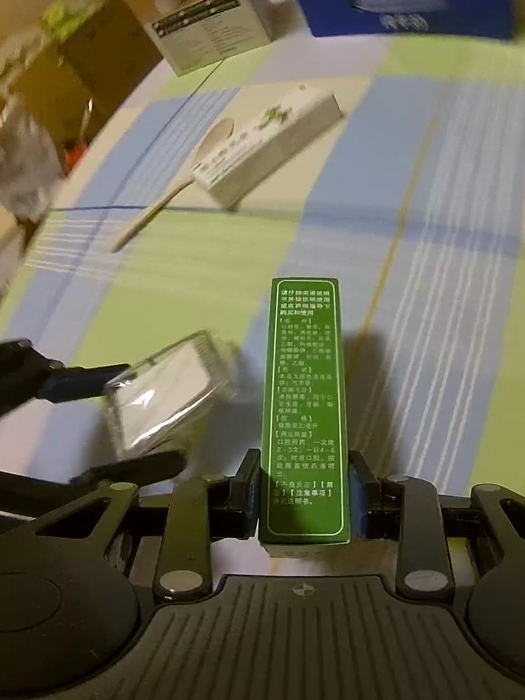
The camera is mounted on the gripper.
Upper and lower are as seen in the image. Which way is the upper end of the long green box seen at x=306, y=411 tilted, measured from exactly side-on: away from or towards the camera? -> Away from the camera
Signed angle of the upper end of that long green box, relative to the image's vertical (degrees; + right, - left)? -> -1
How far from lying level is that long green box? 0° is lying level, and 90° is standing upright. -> 5 degrees
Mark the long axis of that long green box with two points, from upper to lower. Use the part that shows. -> x=303, y=277 and x=308, y=544
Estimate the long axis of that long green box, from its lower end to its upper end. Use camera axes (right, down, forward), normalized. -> x=0.03, y=-0.88, z=0.47
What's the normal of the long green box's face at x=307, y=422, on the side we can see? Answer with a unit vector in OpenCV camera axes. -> x=-0.05, y=-0.47, z=-0.88
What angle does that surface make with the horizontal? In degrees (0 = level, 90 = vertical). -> 21 degrees
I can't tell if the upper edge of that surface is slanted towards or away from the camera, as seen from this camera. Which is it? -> Away from the camera
